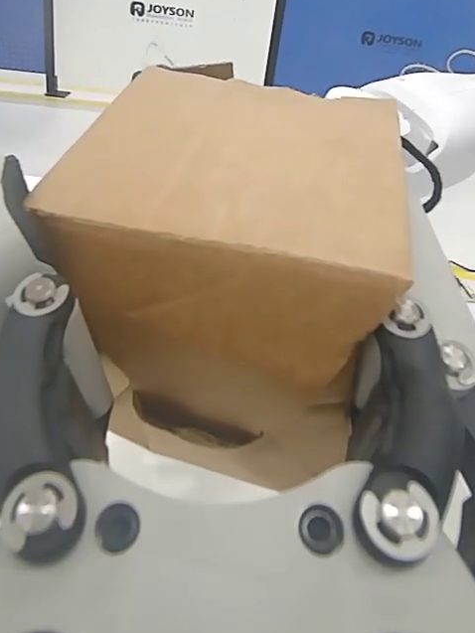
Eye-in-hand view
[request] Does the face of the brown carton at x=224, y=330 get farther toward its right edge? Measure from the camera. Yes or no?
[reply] No
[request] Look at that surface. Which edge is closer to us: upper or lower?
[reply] Upper
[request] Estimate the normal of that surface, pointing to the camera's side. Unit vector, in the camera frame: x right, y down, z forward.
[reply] [-0.19, 0.74, -0.64]
